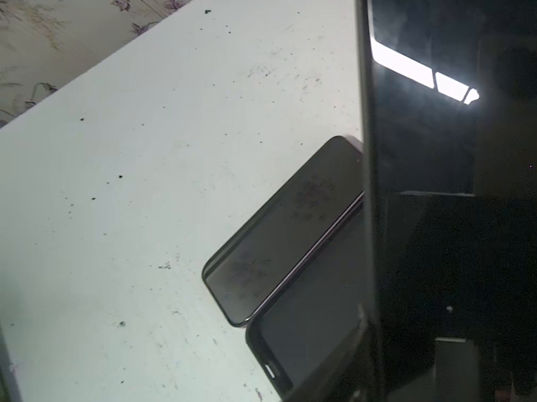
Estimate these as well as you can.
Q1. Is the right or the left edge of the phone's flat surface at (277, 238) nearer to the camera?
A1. right

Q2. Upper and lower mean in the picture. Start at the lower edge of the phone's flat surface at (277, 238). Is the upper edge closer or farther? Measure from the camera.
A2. farther

